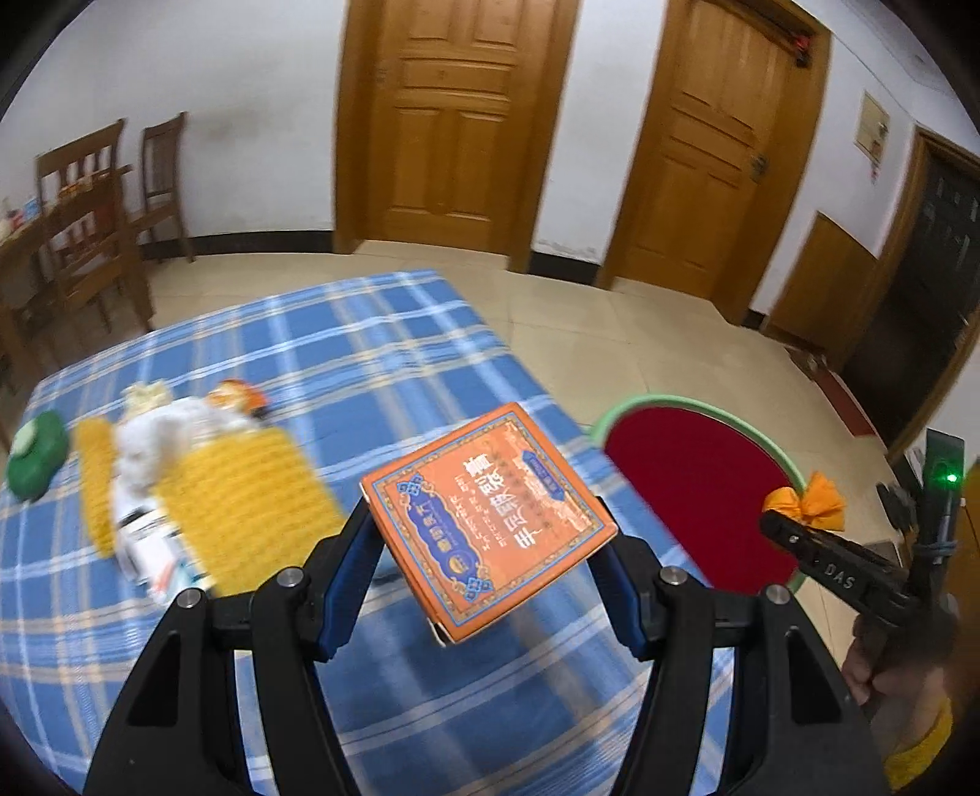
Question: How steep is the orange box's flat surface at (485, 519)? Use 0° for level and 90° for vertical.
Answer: 13°

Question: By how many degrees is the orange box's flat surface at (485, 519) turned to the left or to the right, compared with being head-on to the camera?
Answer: Right by 4°

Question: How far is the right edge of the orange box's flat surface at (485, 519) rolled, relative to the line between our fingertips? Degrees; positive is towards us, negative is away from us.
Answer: -3

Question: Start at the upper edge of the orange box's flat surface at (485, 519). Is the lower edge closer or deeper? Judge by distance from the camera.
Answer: Closer

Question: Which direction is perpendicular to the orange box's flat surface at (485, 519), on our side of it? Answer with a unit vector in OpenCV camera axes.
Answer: [0.08, -0.56, -0.83]

